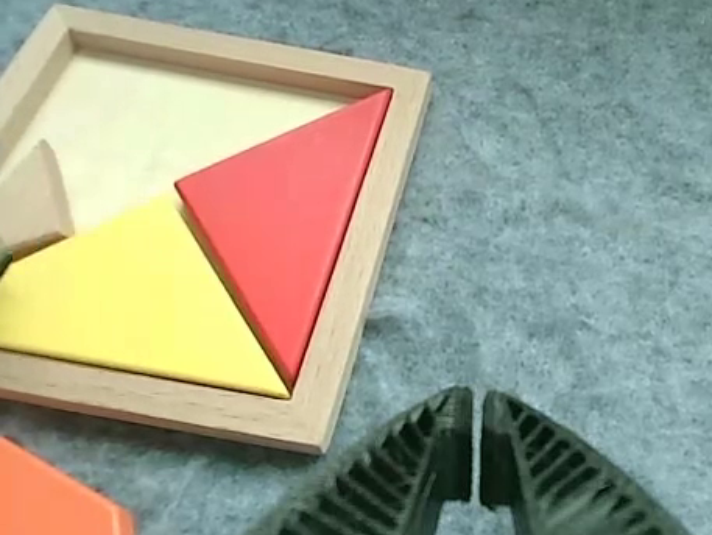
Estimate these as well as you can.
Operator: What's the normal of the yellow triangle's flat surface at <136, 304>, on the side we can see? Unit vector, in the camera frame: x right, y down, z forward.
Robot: x=-0.10, y=-0.50, z=-0.86
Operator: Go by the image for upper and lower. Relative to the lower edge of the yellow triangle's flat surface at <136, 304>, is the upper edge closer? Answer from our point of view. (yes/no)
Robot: no
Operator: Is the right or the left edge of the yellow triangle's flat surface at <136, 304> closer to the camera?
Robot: the right edge
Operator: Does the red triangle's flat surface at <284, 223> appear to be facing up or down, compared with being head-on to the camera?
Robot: up
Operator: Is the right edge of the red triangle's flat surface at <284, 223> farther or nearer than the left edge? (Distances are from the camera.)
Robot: nearer
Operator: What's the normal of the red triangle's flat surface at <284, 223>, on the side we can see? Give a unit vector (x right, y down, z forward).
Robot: x=-0.10, y=-0.50, z=-0.86
